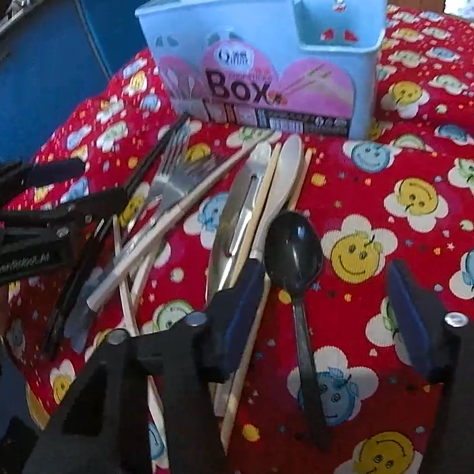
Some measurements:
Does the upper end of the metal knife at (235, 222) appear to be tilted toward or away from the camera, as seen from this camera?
Away.

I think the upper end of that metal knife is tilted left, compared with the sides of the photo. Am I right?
No.

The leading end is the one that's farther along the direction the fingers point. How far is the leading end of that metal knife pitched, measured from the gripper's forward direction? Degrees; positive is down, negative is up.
-39

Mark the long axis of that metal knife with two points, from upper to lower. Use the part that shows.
(264, 141) and (210, 304)

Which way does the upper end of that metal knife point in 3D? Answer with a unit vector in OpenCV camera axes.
[0.29, -0.88, 0.39]

